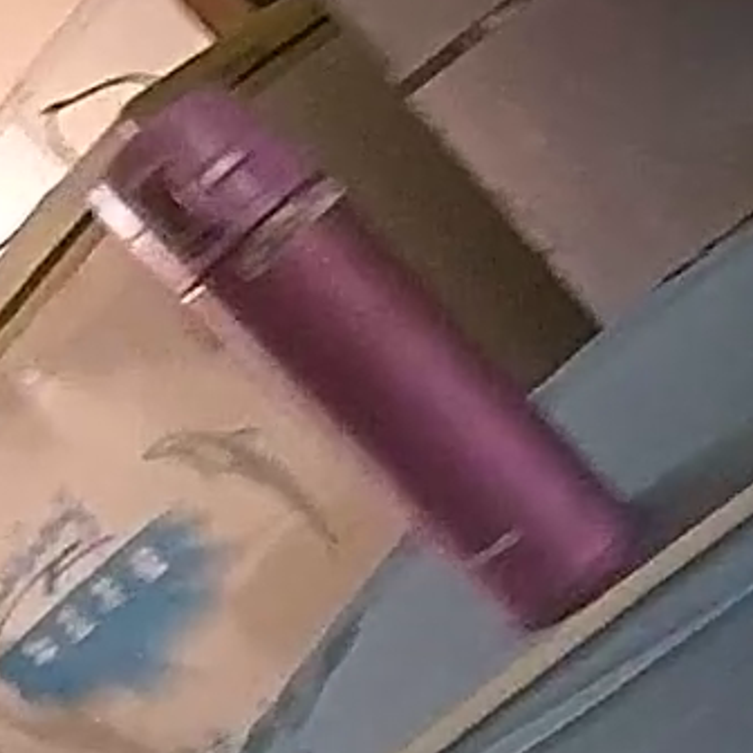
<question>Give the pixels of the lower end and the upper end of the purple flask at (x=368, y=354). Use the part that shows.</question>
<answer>(x=597, y=596) and (x=142, y=117)</answer>
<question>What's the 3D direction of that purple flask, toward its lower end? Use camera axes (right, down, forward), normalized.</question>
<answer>x=0.68, y=0.71, z=0.20</answer>
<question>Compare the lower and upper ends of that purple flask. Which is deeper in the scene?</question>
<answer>the lower end</answer>
